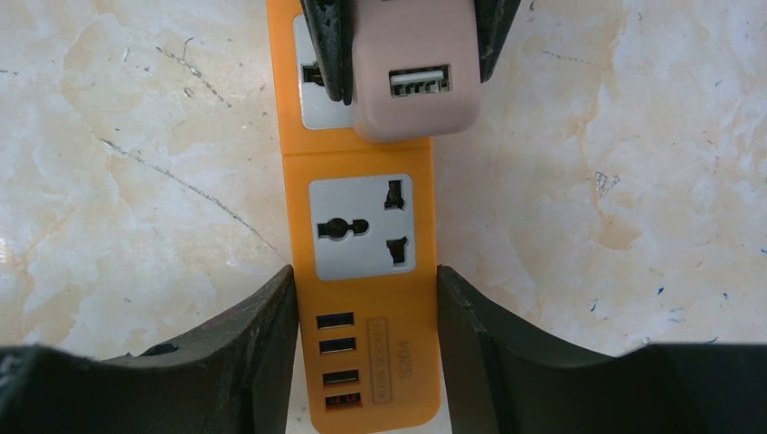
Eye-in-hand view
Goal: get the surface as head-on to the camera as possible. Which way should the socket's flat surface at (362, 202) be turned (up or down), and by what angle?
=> Turn it up by 8°
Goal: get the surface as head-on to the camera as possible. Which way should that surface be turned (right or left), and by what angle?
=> Turn it left by 4°
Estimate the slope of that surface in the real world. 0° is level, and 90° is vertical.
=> 1°
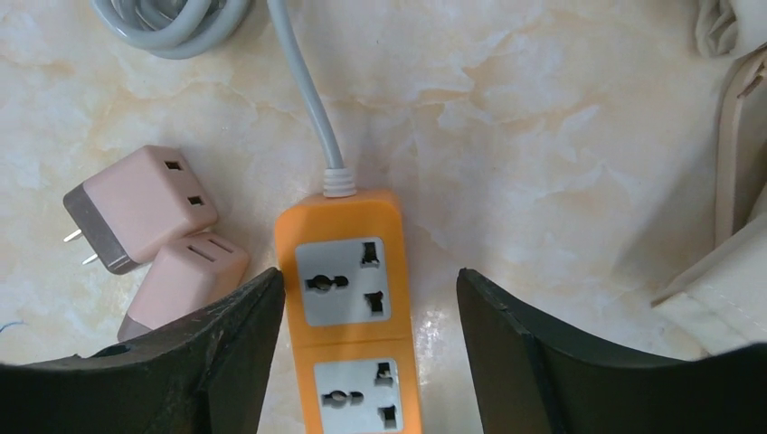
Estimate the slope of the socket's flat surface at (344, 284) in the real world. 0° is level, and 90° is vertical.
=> 1°
